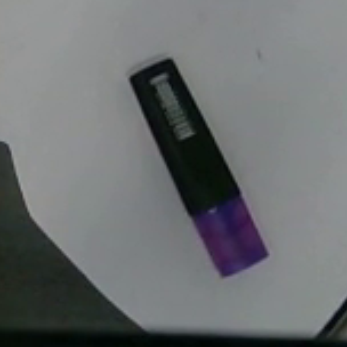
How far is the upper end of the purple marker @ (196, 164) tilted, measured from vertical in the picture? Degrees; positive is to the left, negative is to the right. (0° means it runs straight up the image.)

26

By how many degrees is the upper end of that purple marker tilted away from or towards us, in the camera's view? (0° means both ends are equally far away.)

Towards by 4 deg

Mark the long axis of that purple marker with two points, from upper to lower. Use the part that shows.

(148, 64) and (246, 269)

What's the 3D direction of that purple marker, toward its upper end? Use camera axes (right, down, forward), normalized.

x=-0.42, y=-0.91, z=-0.06

